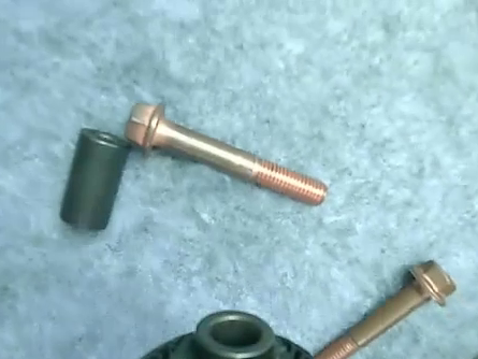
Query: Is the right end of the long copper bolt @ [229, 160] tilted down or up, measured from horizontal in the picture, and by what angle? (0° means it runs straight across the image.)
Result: 22° down
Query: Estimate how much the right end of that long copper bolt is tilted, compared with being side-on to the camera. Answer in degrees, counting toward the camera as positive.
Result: -7
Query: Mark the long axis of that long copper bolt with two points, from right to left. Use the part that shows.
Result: [324, 198] and [128, 119]
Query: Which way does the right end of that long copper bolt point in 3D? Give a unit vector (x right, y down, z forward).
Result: [0.92, 0.36, 0.15]
